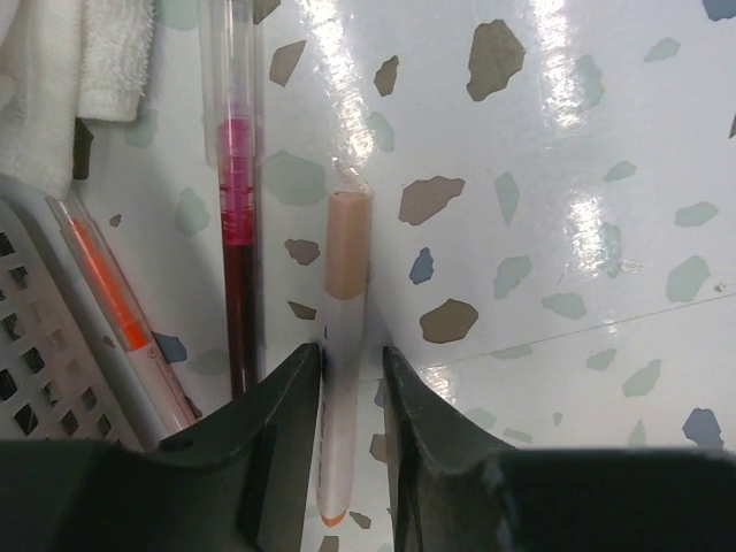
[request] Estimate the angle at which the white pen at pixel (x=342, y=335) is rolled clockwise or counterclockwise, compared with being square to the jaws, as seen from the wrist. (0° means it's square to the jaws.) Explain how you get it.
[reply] Ends: upper (x=350, y=161); lower (x=333, y=526)
Axis, lower to upper (right, down, forward): (0.07, -0.92, -0.38)
Fingers: (0.00, -0.74, 0.67)
Result: clockwise by 4°
